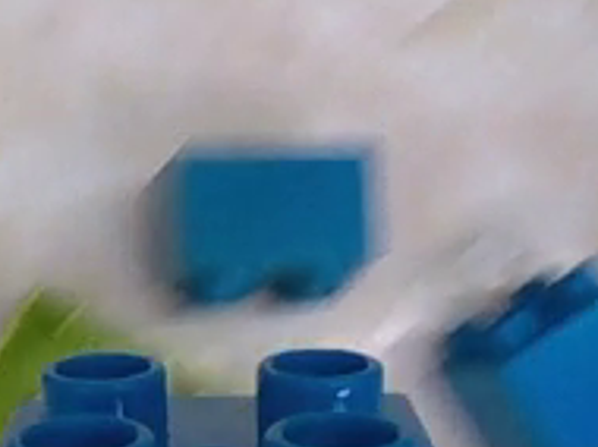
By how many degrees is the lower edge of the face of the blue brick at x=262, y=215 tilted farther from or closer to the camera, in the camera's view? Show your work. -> Normal (right, down, forward): [0.24, -0.15, -0.96]
Result: 9 degrees closer
